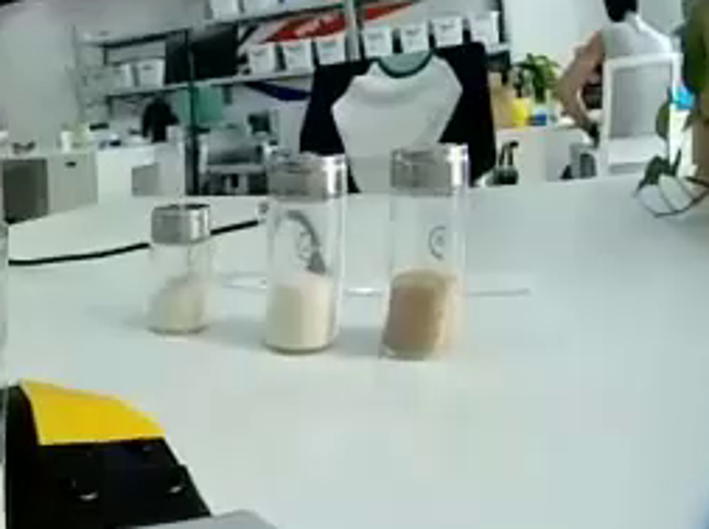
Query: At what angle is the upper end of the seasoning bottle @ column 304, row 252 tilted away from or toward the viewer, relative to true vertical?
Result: 0°
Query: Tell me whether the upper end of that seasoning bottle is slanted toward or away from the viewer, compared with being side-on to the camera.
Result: toward the viewer
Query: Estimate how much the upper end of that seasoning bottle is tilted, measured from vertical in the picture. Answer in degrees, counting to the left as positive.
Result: -2
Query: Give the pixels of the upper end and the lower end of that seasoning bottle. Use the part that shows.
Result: column 303, row 153 and column 297, row 351
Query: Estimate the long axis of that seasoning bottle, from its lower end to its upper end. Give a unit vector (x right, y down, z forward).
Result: (0.01, -0.97, -0.23)
